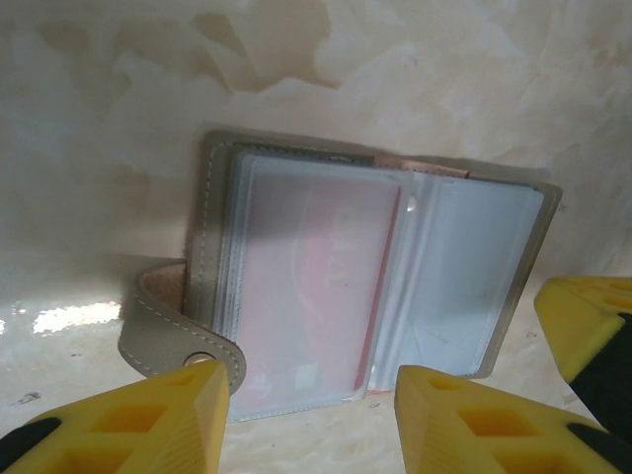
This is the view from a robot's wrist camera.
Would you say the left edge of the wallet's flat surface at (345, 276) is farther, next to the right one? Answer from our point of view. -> no
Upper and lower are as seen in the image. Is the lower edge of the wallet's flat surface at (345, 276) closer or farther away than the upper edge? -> farther away
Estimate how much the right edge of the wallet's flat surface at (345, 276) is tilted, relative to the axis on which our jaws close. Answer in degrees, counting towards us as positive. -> -24
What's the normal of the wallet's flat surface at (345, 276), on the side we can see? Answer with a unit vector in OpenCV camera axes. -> x=0.42, y=0.31, z=-0.85
